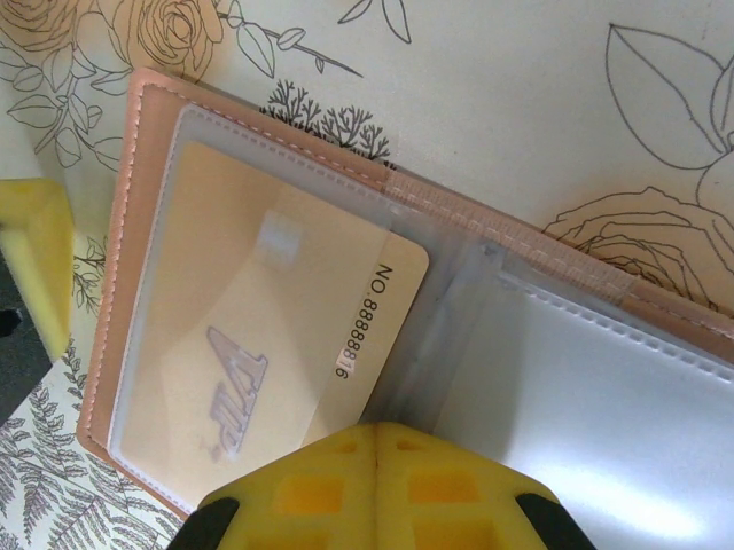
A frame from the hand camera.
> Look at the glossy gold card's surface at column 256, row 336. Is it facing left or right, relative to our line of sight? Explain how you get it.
Normal (right, down, forward): [-0.33, 0.20, -0.92]
Result: Left
